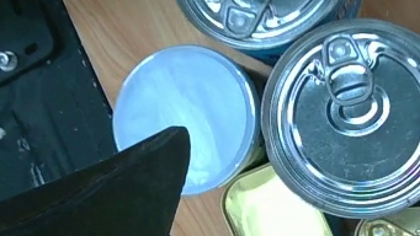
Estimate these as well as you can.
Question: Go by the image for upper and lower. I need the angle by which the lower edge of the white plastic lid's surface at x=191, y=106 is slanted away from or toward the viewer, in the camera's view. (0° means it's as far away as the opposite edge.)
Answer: 6 deg toward.

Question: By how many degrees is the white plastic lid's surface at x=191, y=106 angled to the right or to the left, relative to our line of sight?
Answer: 24 deg left.

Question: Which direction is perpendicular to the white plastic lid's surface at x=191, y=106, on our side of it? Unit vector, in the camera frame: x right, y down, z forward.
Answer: (-0.37, -0.07, -0.93)

